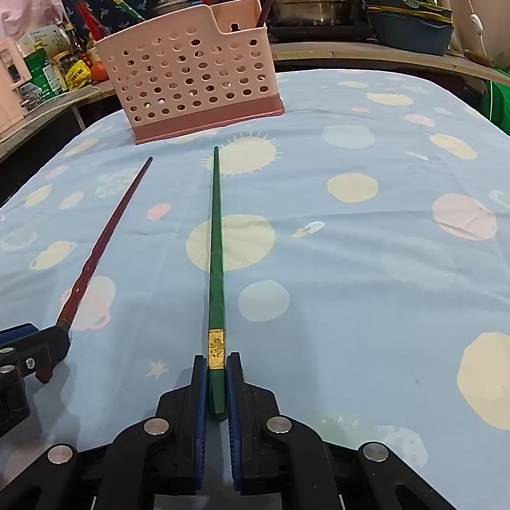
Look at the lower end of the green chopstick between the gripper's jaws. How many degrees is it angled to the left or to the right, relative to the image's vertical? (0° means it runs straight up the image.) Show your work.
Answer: Ends: lower (217, 420); upper (215, 146)
Result: 0 degrees
